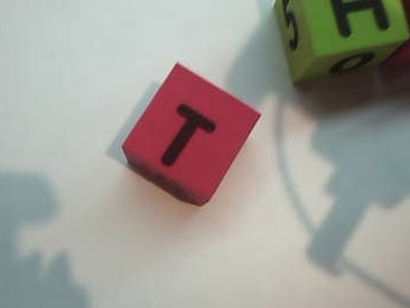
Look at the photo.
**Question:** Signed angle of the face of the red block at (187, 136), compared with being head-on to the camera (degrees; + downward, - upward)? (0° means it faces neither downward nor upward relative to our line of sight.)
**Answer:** -13

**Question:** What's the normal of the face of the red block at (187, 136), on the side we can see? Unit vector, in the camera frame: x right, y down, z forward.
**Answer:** (0.08, -0.19, -0.98)

